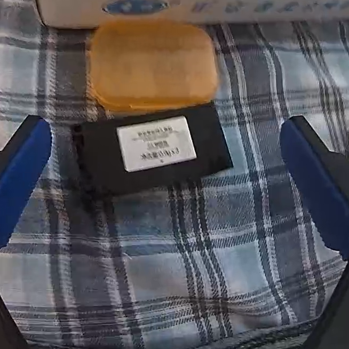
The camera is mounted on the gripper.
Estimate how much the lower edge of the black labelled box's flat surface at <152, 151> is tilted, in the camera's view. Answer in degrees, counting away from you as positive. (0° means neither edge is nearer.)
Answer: -9
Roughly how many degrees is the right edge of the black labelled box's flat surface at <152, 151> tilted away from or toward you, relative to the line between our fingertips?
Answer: 12 deg away
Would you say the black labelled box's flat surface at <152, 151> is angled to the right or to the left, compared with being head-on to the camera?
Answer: right
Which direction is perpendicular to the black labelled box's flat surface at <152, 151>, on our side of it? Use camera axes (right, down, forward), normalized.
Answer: x=0.25, y=-0.09, z=-0.96
